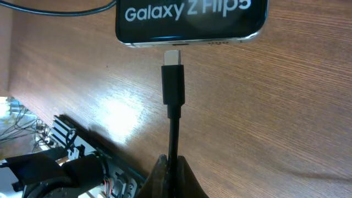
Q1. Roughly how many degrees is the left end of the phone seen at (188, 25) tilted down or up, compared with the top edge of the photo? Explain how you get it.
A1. Ends: left (115, 28); right (266, 22)
Result: Down by 2°.

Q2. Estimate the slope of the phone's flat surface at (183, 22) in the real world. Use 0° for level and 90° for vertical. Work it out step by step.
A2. Normal (right, down, forward): [-0.32, 0.05, -0.95]
Up: [-0.49, 0.05, -0.87]
Result: 11°.

